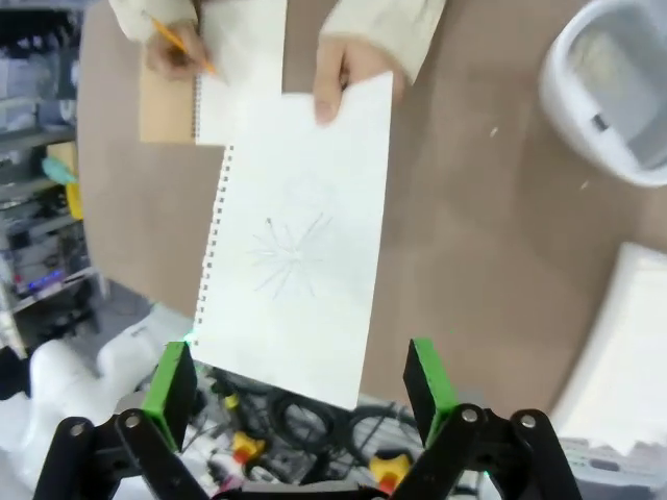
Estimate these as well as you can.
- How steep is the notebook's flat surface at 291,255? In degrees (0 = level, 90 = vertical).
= 31°
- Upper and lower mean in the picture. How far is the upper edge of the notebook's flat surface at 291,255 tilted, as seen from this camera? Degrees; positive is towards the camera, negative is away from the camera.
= -13
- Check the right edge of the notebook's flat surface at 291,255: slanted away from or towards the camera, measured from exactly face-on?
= Towards the camera
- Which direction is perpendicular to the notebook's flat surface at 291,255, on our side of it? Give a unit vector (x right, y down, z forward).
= (-0.36, -0.22, -0.91)
